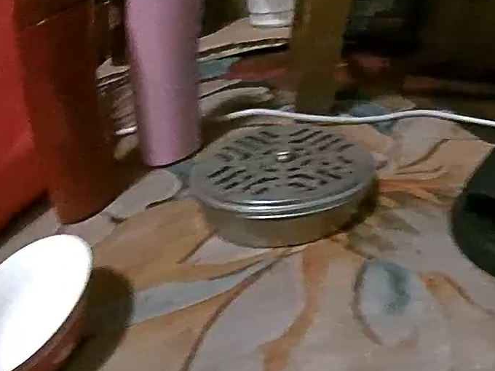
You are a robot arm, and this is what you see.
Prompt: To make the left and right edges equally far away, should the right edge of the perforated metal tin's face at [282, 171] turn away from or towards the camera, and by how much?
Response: turn it 2° away from the camera

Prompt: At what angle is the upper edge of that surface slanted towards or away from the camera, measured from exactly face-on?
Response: 60° away

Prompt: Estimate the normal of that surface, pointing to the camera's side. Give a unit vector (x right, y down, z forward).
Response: x=-0.08, y=-0.85, z=-0.52

